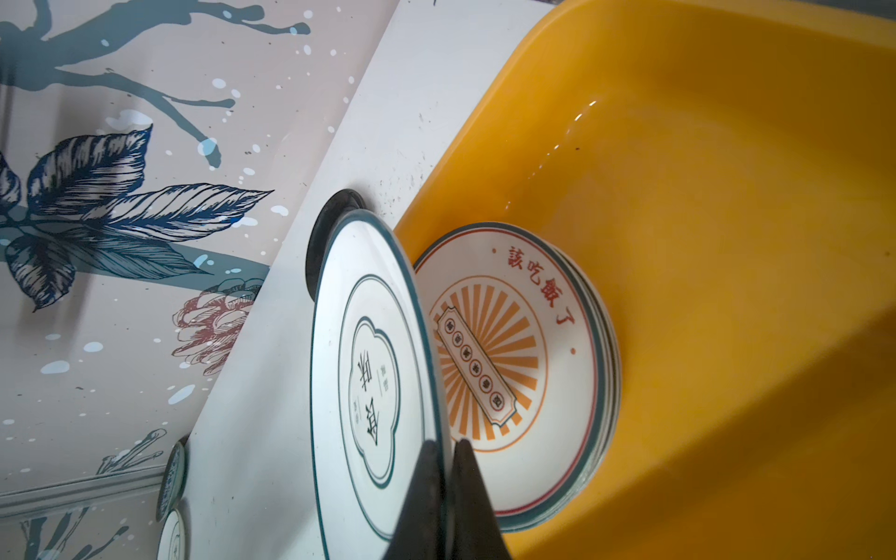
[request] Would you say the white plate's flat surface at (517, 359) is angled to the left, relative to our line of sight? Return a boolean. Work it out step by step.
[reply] Normal (right, down, forward): [-0.70, -0.12, -0.71]
Result: True
